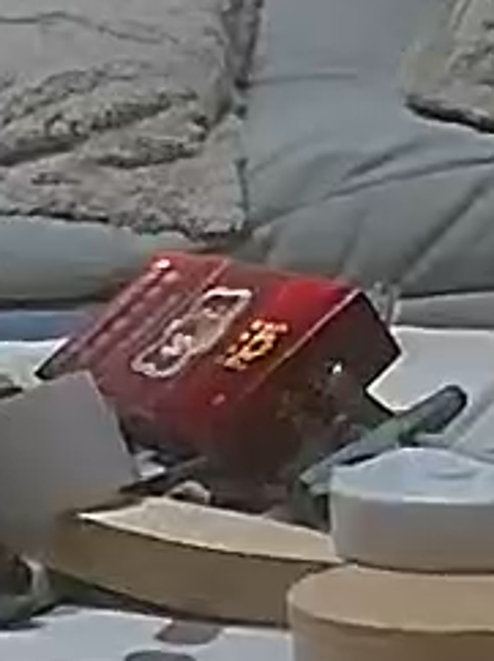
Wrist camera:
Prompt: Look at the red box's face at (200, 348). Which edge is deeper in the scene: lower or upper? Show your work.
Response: Normal (right, down, forward): x=-0.49, y=-0.74, z=-0.46
Result: Upper

